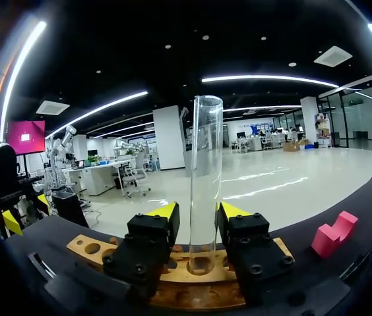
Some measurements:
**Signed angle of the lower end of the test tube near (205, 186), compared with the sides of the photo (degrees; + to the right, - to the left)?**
-2

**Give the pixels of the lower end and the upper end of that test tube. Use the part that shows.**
(200, 275) and (208, 95)

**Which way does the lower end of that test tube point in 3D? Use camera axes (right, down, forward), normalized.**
(-0.04, 1.00, -0.01)

